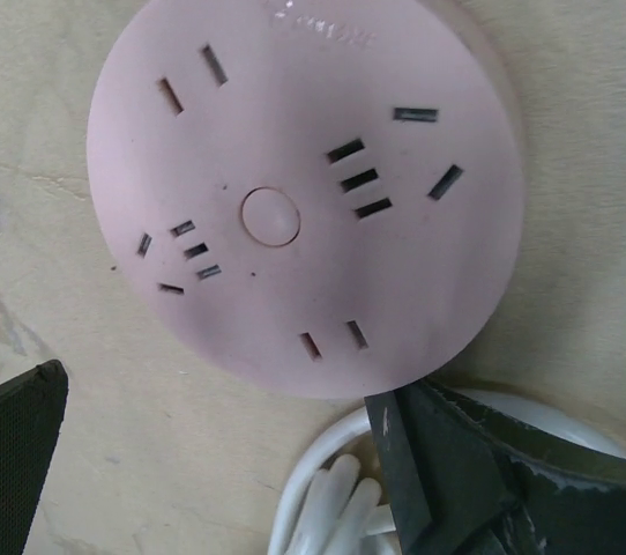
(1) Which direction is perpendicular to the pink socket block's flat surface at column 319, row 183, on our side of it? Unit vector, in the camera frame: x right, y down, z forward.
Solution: [-0.25, 0.44, -0.86]
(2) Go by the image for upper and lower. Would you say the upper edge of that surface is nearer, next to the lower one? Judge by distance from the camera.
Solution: yes
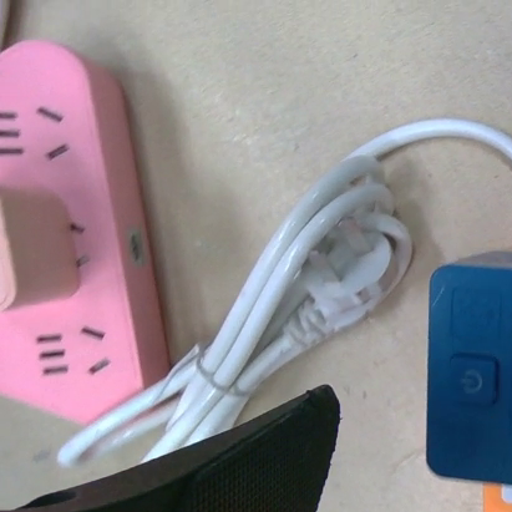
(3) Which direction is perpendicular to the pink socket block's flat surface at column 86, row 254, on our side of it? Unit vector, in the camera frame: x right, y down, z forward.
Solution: [-0.17, 0.02, -0.98]
